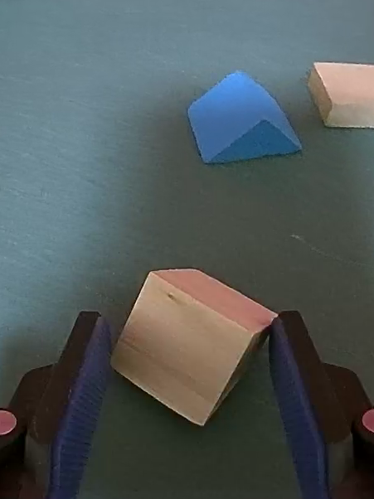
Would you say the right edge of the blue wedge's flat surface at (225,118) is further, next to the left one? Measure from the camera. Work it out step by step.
Normal (right, down, forward): [-0.61, -0.29, -0.74]
Result: No
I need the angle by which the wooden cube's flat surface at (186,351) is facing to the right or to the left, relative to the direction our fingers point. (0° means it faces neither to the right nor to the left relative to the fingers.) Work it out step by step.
Normal (right, down, forward): [-0.37, 0.16, -0.91]
Fingers: [0.00, -0.37, 0.93]
Result: To the left by 22°
